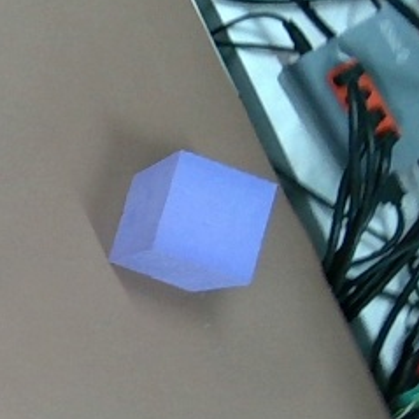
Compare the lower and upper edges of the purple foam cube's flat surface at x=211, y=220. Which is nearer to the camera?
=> lower
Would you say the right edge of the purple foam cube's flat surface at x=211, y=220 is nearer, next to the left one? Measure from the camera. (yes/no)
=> no
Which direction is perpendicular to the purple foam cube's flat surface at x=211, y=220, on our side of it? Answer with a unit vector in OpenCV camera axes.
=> x=0.49, y=-0.17, z=-0.85
